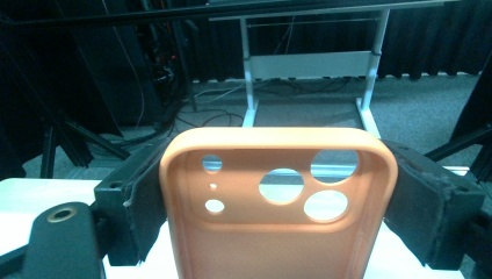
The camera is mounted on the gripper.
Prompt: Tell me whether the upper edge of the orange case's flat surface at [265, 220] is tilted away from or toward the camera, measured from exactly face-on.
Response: Toward the camera.

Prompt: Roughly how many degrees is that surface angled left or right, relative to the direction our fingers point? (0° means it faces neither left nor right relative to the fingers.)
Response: 2 deg left.

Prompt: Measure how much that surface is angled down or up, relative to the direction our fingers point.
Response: 4 deg down.

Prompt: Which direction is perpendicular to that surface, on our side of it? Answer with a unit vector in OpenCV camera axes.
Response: x=-0.02, y=0.38, z=-0.93

